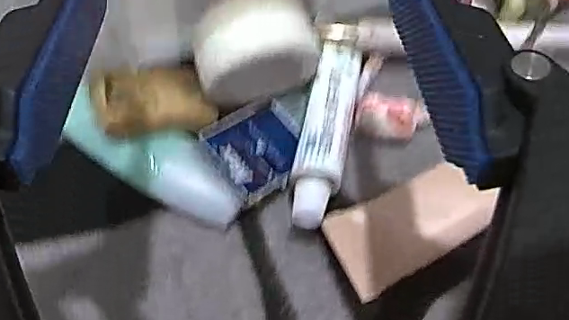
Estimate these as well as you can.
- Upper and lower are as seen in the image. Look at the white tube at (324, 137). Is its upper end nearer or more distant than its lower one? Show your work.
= Ends: upper (342, 43); lower (303, 229)
Axis, lower to upper (right, down, forward): [0.20, -0.84, 0.51]
Result: more distant
